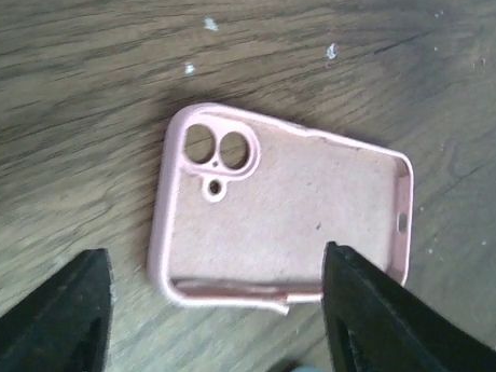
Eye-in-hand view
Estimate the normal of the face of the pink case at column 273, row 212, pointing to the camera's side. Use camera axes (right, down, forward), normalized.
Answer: x=0.62, y=0.07, z=-0.78
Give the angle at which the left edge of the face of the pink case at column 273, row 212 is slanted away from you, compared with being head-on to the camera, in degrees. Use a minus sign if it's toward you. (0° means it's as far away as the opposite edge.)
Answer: -42
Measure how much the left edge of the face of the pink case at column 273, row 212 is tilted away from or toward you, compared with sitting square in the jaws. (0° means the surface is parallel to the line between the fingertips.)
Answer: Toward by 34°.
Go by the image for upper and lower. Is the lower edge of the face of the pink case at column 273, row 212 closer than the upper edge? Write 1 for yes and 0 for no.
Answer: 0
